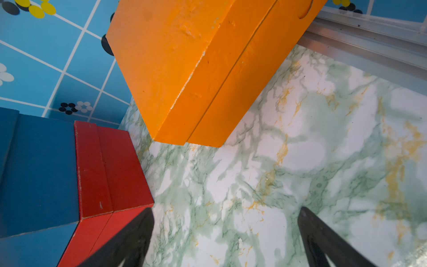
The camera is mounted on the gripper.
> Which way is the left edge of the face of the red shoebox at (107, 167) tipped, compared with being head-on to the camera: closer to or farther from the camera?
Closer to the camera
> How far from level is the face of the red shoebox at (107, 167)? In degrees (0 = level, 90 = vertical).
89°
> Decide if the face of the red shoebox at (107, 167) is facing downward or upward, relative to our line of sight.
Upward
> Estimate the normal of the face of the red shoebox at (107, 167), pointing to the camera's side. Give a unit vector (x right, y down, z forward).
(0.58, -0.77, -0.28)
